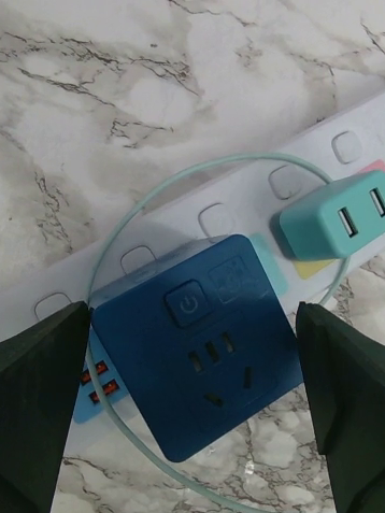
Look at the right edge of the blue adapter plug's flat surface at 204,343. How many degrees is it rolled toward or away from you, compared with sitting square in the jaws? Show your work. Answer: Normal (right, down, forward): (0.23, -0.04, -0.97)
Line between the fingertips: (1.00, 0.00, -0.05)
Result: away by 17°
